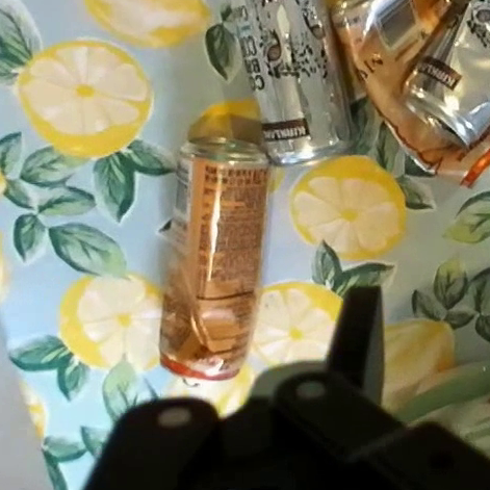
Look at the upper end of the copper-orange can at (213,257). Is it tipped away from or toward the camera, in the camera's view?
Toward the camera.
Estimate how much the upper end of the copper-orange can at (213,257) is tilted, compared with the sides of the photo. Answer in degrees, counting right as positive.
6
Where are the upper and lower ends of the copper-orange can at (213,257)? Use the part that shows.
(226,138) and (201,379)
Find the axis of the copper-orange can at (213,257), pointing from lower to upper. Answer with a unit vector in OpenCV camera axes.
x=0.10, y=-0.92, z=-0.37
